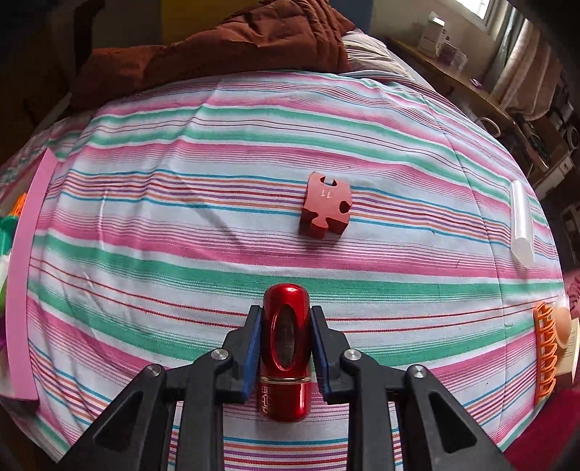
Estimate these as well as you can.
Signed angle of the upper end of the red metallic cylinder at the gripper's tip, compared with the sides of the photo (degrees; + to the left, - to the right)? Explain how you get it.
Ends: upper (x=285, y=283); lower (x=286, y=421)
Result: 0
